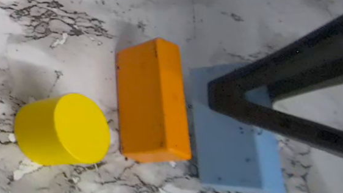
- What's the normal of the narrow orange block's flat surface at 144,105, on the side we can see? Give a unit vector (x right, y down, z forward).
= x=-0.66, y=-0.23, z=-0.71
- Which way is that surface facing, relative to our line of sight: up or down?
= up
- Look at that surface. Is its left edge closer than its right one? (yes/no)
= no
